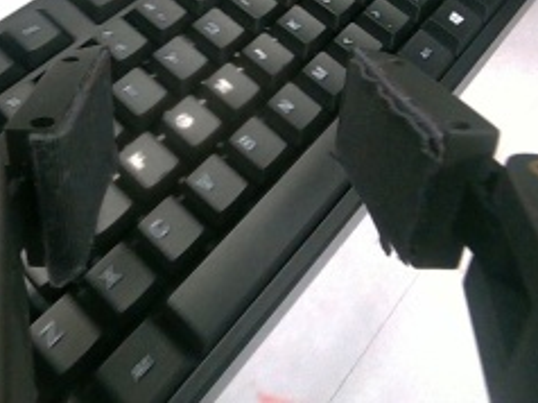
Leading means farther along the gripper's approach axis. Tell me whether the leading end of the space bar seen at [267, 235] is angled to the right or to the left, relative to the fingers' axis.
Right

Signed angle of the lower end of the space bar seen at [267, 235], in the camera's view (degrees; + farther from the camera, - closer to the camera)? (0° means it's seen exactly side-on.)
-23

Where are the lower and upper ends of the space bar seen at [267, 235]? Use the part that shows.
[181, 333] and [350, 139]

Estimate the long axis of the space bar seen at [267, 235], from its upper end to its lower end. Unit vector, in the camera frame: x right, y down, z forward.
(-0.61, 0.67, -0.41)

